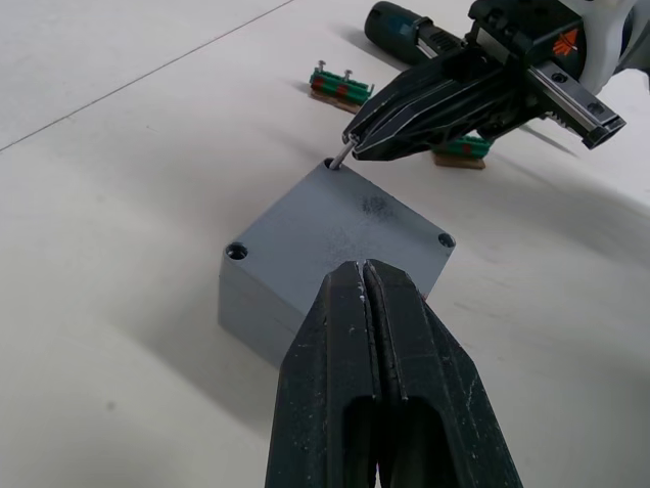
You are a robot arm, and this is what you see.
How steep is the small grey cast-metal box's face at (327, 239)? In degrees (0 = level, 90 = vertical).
2°.

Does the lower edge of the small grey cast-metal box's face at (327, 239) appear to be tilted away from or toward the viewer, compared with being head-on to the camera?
Toward.

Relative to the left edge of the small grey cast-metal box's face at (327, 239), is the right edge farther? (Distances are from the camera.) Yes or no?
Yes.

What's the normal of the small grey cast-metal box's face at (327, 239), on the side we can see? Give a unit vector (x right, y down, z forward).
(0.24, -0.57, -0.79)

